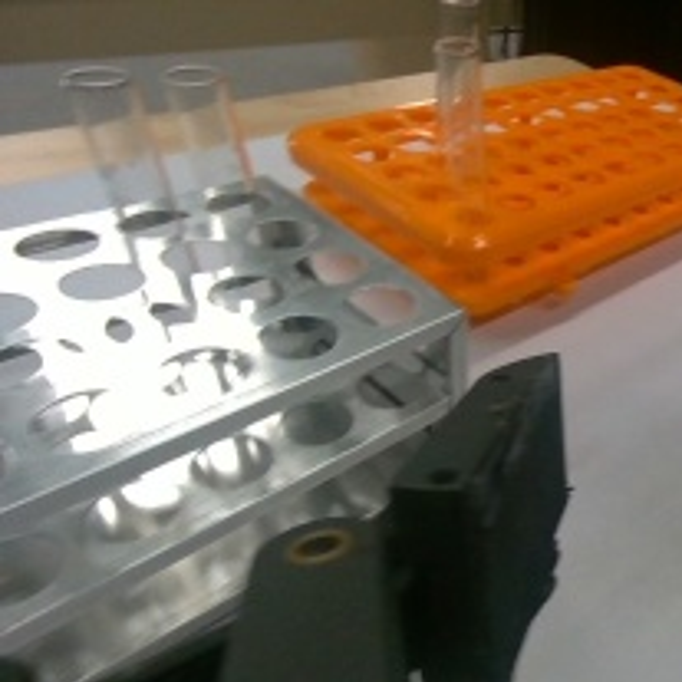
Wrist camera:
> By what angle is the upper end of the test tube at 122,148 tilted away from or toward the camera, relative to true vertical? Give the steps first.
Ends: upper 93,67; lower 149,222
Axis, lower to upper (right, down, forward): (-0.12, -0.79, -0.60)
Up: (-0.11, -0.79, -0.60)
Result: 0 degrees.
